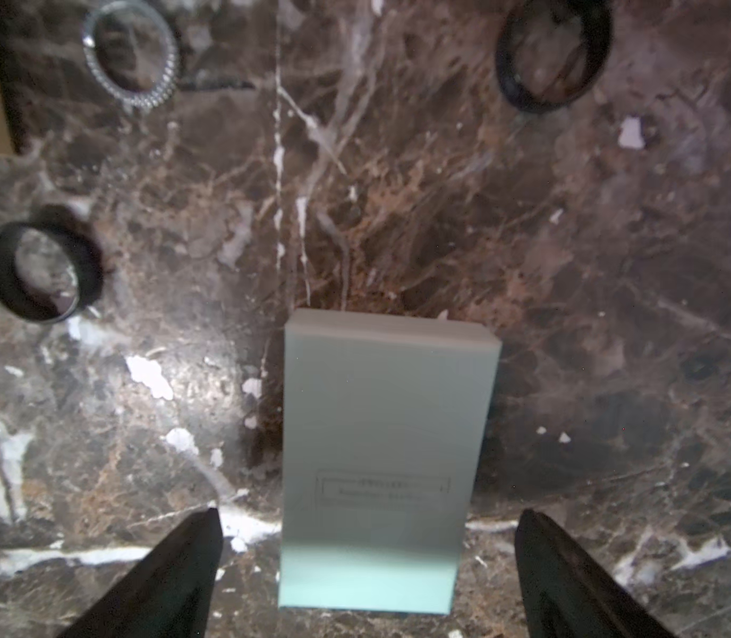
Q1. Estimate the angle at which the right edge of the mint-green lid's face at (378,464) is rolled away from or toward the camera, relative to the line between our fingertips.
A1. 2° away

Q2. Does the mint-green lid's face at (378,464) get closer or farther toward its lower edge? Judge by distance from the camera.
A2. farther

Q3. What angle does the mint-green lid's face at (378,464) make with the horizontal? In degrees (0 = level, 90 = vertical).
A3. 1°

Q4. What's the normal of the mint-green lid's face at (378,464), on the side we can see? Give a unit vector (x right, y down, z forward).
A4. [0.02, 0.26, -0.96]

